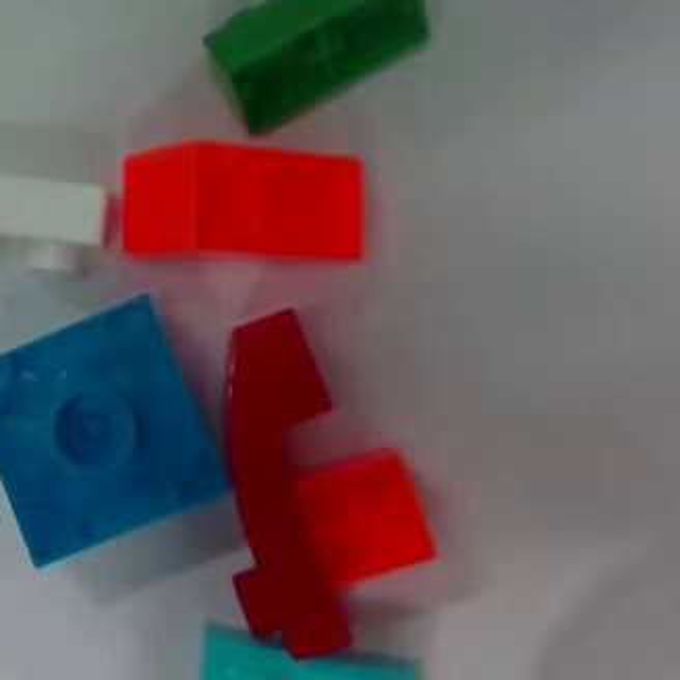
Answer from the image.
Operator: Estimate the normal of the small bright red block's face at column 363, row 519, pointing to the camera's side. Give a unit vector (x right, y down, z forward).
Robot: [0.14, 0.05, -0.99]
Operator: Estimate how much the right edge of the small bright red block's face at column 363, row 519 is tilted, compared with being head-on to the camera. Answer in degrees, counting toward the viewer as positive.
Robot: -9
